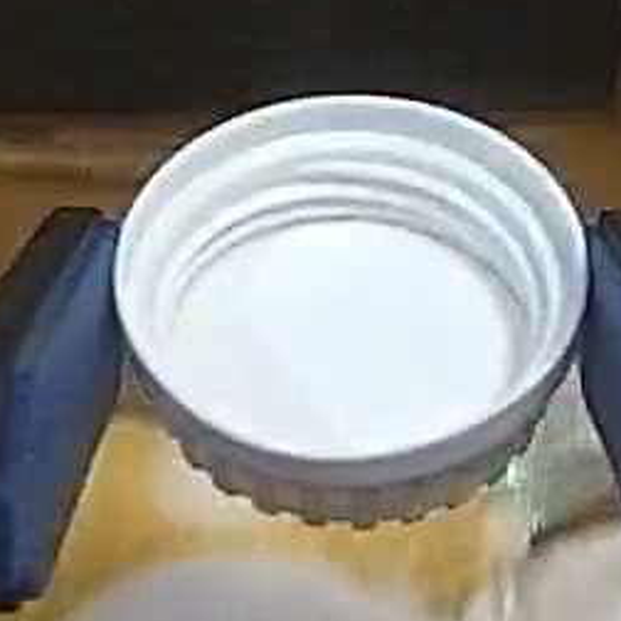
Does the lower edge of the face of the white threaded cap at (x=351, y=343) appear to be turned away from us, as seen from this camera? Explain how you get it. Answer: Normal (right, down, forward): (0.01, -0.48, -0.88)
Result: no
